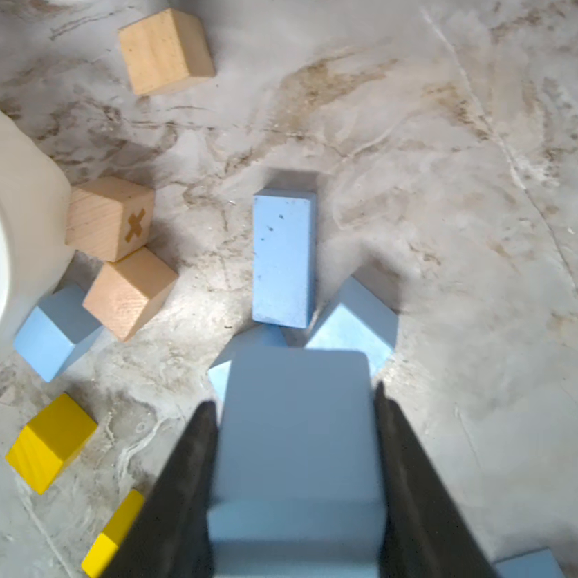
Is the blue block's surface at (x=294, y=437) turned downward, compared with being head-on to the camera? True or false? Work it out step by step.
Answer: Normal (right, down, forward): [0.02, -0.75, -0.66]
Result: False.
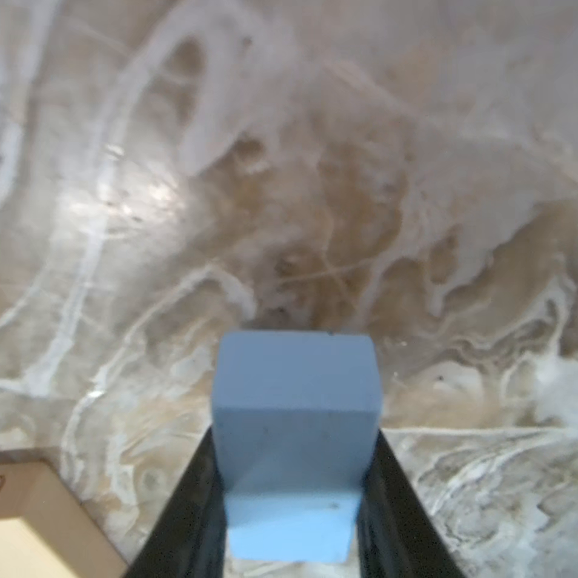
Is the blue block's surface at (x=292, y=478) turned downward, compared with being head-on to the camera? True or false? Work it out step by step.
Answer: Normal (right, down, forward): [-0.02, 0.65, -0.76]
Result: True.
